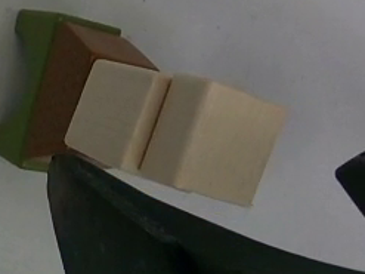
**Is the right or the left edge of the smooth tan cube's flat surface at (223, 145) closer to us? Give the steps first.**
Normal (right, down, forward): [0.67, 0.20, -0.71]
Result: the left edge

